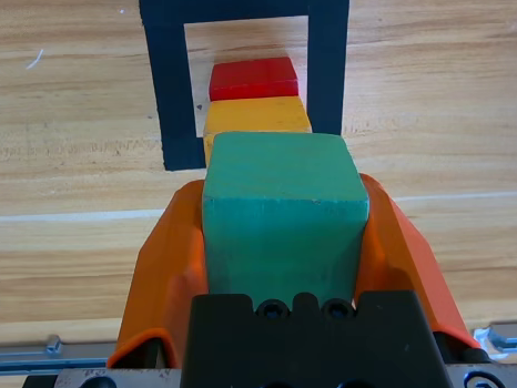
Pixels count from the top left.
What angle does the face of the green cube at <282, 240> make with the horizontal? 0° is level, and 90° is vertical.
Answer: 2 degrees
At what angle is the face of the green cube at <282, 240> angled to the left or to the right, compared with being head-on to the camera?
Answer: 5 degrees right
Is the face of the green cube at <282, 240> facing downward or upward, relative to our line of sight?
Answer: down
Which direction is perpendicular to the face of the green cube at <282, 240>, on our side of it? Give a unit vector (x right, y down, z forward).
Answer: (0.02, 0.49, -0.87)
